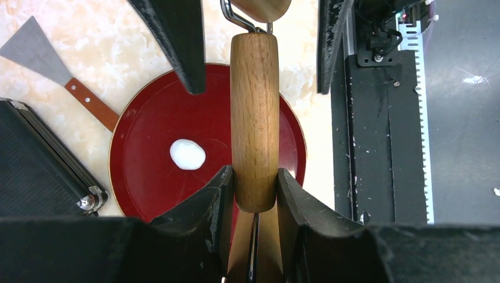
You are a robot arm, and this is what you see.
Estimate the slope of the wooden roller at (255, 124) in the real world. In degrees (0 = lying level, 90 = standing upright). 15 degrees
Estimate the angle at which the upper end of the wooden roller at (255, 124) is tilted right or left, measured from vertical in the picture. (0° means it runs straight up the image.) 0 degrees
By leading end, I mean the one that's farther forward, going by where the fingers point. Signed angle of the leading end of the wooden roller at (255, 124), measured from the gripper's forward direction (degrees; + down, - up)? -52
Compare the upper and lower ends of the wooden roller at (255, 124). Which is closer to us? The upper end
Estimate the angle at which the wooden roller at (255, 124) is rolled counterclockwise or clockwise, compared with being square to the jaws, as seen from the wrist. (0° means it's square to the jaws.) 0 degrees
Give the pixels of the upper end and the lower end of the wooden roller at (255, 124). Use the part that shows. (255, 32) and (255, 212)
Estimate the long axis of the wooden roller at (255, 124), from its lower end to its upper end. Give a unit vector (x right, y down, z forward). (0.00, -0.98, -0.21)
